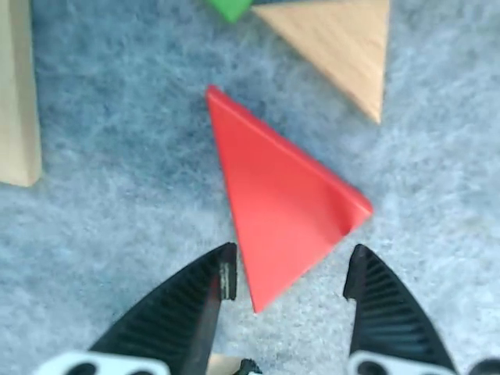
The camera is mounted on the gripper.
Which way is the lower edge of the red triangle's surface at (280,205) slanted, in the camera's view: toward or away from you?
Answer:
away from me
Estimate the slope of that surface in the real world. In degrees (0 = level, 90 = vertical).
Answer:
1 degree
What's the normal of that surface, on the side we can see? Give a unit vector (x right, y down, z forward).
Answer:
(-0.11, 0.50, -0.86)
